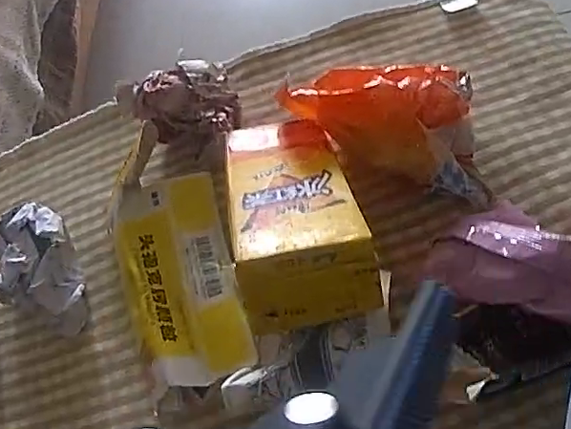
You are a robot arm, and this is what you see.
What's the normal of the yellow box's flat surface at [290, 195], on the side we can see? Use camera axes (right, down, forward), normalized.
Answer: x=-0.15, y=-0.86, z=-0.49
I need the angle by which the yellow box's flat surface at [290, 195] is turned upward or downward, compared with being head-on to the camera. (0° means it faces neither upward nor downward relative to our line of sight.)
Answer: 62° up
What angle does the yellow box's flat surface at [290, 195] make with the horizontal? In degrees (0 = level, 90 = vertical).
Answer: 31°
